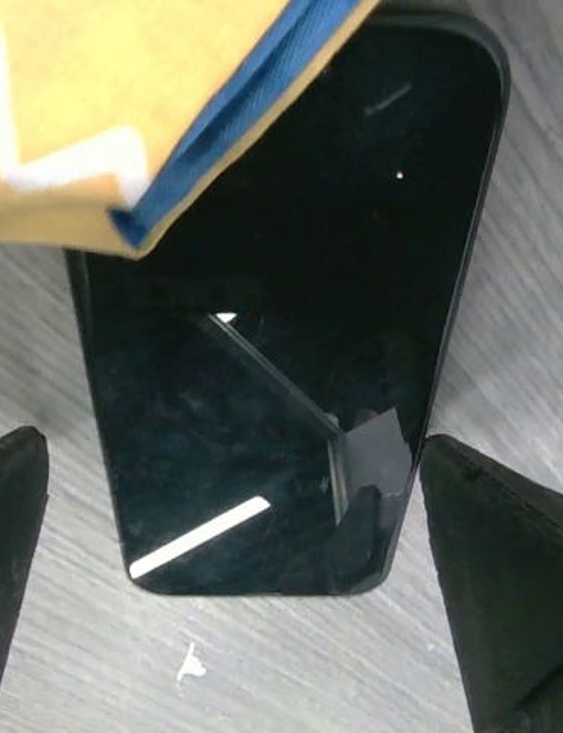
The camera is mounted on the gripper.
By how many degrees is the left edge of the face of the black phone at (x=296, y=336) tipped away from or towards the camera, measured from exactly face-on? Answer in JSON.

{"direction": "towards", "degrees": 4}

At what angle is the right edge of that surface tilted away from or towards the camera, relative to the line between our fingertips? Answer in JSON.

{"direction": "none", "degrees": 0}

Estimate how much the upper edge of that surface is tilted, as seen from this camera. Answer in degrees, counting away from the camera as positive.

-34

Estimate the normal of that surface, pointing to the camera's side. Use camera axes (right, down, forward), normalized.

[0.05, 0.60, -0.80]

